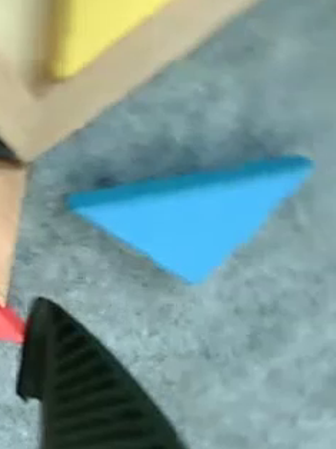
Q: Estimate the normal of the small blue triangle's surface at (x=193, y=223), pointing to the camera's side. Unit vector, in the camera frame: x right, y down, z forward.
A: x=0.32, y=0.46, z=-0.82
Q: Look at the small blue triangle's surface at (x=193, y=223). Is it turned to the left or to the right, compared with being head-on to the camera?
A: Right.
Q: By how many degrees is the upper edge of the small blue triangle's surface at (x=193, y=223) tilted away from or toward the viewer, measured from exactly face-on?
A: 30° toward.
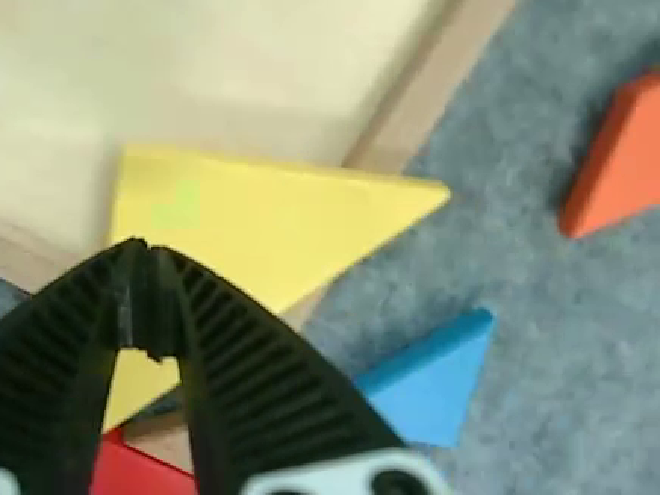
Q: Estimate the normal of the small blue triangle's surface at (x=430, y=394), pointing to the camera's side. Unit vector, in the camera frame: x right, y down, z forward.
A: x=0.19, y=0.36, z=-0.91
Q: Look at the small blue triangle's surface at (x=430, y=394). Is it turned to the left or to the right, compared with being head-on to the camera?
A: Right.
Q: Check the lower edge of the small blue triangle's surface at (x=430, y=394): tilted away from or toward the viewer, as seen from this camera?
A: Away.
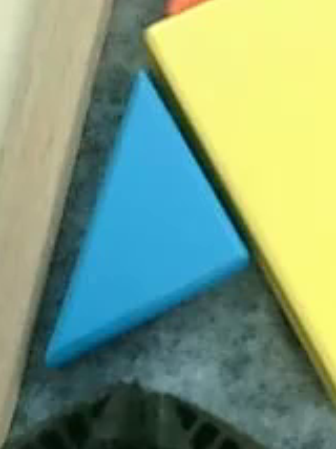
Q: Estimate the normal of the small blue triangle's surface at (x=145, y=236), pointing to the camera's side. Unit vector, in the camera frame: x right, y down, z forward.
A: x=-0.01, y=-0.26, z=-0.97
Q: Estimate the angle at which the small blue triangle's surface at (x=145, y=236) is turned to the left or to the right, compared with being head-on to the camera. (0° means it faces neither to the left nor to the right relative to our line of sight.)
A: 2° left.
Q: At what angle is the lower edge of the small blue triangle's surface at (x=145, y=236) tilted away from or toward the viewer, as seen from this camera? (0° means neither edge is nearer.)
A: 14° toward.
